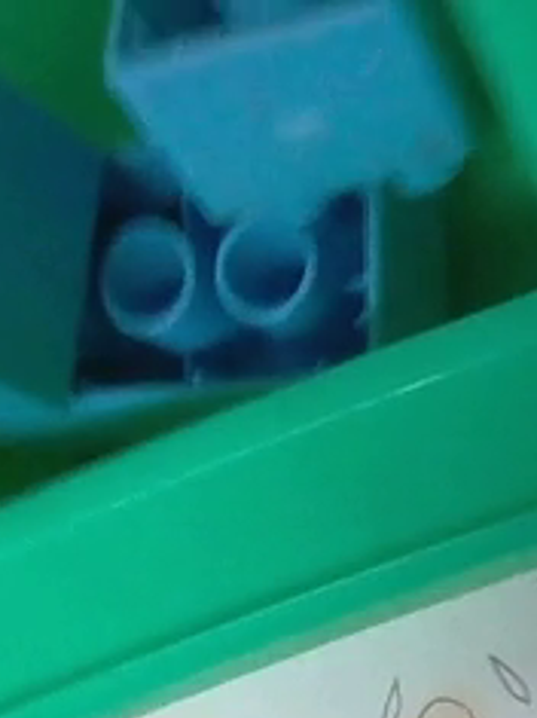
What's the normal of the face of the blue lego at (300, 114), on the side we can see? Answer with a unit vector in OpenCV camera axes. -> x=-0.03, y=0.79, z=-0.61
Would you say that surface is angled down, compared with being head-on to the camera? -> Yes.
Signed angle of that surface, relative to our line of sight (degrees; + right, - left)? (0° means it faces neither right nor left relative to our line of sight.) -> -3
